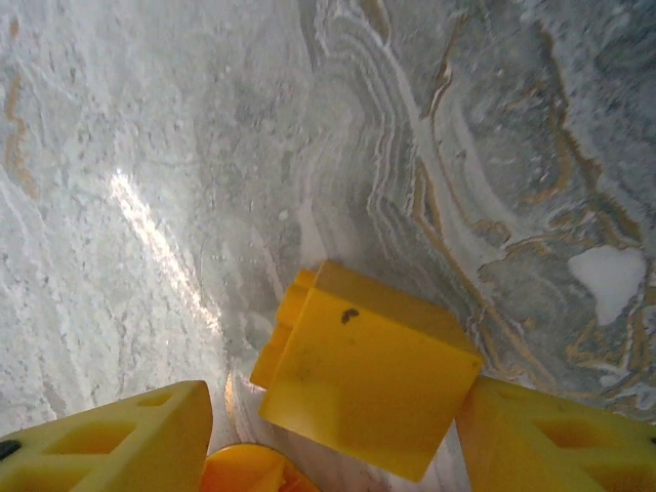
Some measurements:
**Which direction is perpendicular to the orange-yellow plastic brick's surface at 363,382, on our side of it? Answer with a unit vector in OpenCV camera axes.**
(-0.08, 0.18, -0.98)

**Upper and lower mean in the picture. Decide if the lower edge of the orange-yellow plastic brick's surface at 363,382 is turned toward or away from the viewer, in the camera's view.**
away

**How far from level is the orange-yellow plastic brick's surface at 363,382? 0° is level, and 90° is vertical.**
1 degree

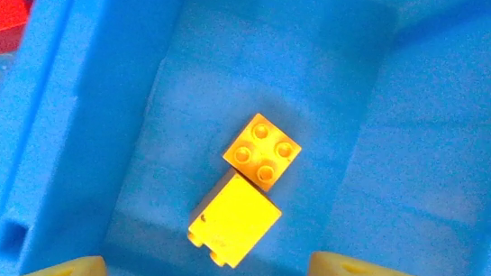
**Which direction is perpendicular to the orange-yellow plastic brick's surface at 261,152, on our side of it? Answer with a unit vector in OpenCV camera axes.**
(0.09, -0.01, -1.00)

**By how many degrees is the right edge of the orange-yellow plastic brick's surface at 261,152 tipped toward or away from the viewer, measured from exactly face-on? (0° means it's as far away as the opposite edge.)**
8 degrees away

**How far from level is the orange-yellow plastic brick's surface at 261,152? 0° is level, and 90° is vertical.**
3 degrees

